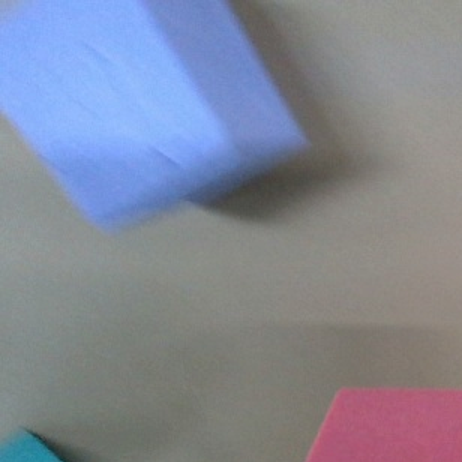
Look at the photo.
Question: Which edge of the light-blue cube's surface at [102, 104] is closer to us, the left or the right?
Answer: The right edge.

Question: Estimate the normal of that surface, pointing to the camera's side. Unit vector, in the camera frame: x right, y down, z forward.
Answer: (-0.43, 0.24, -0.87)

